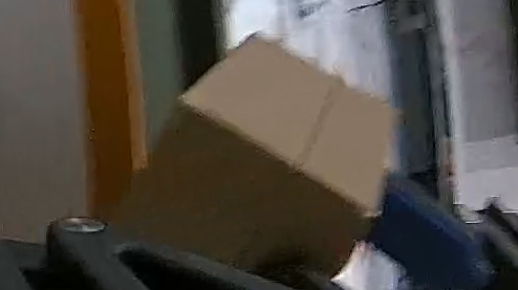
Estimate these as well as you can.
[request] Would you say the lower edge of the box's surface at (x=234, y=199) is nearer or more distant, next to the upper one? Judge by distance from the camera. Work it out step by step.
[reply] Normal (right, down, forward): x=-0.11, y=0.40, z=-0.91
Result: more distant
